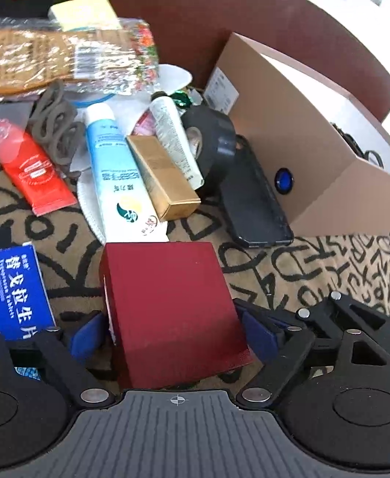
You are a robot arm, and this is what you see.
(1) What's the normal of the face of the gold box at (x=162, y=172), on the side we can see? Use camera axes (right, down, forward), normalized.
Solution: [0.48, -0.54, -0.69]
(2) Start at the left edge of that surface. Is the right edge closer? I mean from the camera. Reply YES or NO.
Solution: NO
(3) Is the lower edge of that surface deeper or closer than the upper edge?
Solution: Closer
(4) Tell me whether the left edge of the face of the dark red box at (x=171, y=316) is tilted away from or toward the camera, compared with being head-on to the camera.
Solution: Toward the camera
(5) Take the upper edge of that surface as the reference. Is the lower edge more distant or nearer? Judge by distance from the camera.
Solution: Nearer
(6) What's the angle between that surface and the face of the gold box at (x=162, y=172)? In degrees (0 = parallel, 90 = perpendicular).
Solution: 11 deg
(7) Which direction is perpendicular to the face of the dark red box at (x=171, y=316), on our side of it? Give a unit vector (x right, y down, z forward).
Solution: [0.32, -0.51, -0.80]
